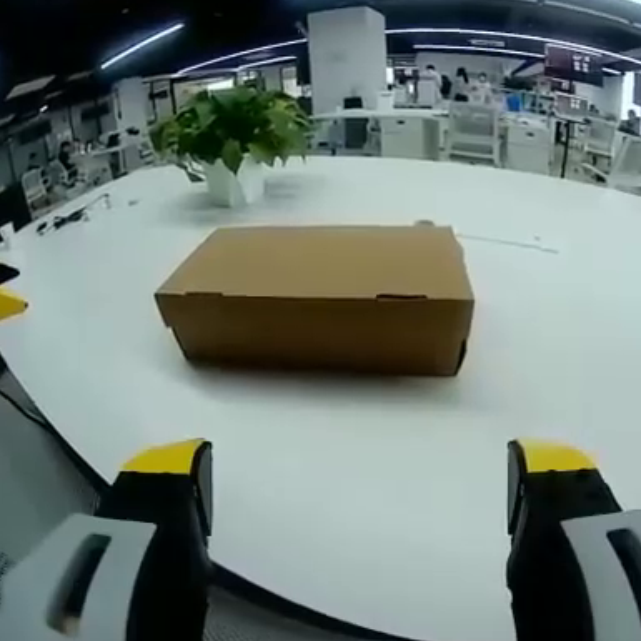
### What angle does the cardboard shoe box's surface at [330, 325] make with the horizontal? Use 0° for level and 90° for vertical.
88°

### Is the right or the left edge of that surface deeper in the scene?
the left edge

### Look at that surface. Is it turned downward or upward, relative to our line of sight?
downward

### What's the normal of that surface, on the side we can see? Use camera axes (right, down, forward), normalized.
(-0.19, 0.63, -0.75)

